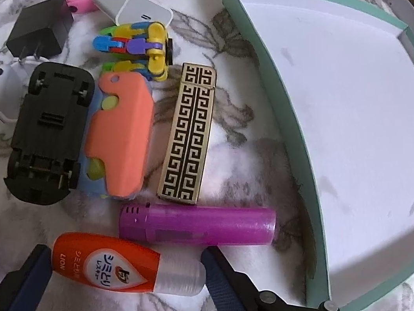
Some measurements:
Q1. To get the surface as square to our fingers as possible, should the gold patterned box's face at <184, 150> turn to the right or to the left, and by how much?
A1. turn it 13 deg right

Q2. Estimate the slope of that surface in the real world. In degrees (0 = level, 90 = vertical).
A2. 1 deg

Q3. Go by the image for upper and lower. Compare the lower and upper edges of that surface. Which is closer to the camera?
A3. lower

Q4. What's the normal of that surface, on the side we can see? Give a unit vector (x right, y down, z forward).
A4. (0.14, -0.31, -0.94)

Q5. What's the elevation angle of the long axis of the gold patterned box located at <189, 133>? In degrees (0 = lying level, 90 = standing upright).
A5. 0 deg

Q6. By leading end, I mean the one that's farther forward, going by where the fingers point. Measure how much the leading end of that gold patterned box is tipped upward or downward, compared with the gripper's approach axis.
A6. 67 deg up

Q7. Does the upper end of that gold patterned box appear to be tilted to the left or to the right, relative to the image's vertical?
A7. right

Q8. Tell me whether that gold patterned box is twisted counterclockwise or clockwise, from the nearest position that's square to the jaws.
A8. CW

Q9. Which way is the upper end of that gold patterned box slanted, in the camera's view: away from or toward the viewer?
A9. away

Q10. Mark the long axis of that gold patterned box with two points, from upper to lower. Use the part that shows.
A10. <198, 64> and <176, 202>

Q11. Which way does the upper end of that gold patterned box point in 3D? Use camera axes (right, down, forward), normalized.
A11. (0.15, -0.94, 0.32)

